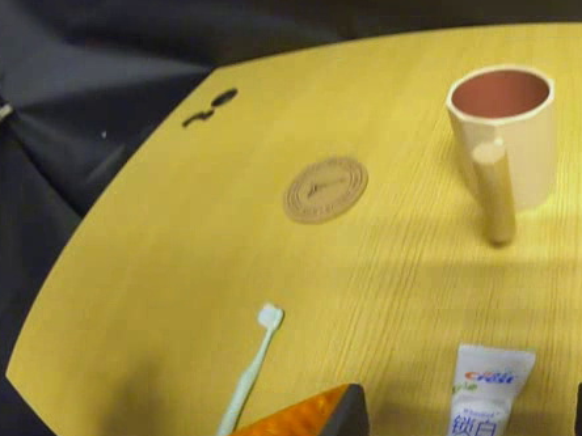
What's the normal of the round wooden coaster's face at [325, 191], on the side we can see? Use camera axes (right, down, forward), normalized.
x=-0.49, y=-0.61, z=-0.63
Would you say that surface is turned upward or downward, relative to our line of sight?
Up
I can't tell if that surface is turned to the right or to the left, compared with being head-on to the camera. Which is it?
Left
